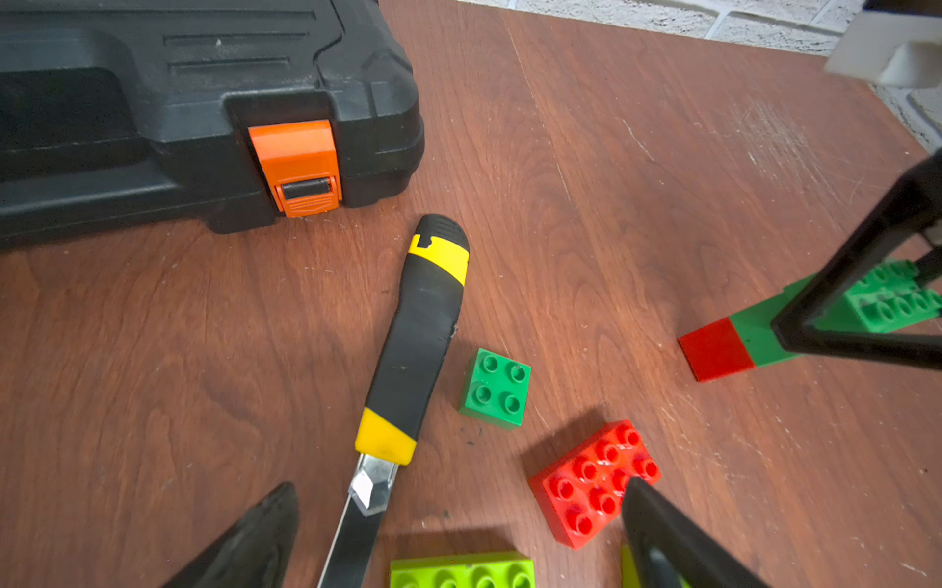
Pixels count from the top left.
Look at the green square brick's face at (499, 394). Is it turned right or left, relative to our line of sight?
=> right
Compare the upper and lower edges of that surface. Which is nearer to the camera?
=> lower
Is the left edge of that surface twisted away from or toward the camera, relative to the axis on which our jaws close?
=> toward
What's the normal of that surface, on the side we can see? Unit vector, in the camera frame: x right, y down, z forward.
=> [0.18, -0.44, -0.88]
